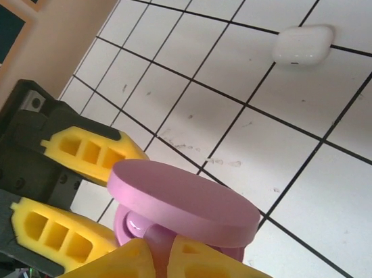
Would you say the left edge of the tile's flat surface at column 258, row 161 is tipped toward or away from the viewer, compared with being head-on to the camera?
away
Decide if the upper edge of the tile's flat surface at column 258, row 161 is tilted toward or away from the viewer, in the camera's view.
away
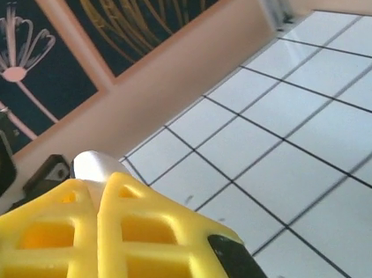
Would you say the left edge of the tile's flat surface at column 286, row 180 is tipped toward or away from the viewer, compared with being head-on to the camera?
away
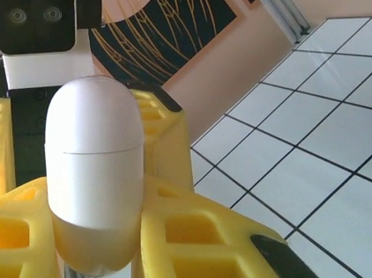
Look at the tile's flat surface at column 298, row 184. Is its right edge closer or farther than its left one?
closer
